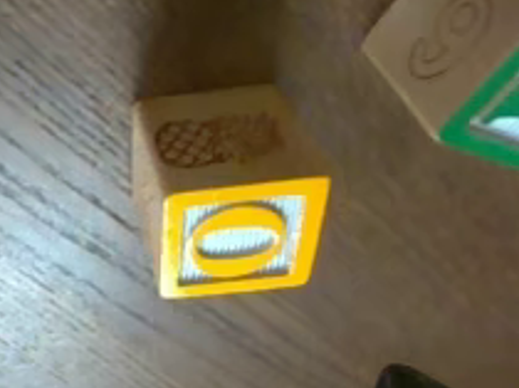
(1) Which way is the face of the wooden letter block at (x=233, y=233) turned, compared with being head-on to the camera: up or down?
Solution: Down
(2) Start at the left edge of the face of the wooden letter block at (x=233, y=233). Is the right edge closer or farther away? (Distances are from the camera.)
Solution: Farther away
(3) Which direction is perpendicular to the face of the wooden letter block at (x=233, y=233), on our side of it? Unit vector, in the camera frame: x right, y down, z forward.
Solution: x=0.30, y=0.66, z=-0.69
